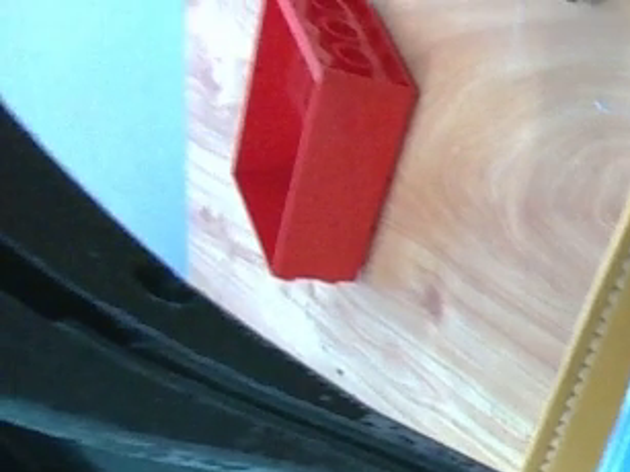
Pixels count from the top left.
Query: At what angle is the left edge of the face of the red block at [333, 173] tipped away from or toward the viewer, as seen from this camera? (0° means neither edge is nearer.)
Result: 16 degrees toward
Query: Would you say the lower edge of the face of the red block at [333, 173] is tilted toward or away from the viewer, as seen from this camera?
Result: away
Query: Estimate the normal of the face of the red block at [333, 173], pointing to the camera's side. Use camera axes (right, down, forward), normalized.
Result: (0.22, 0.62, -0.75)
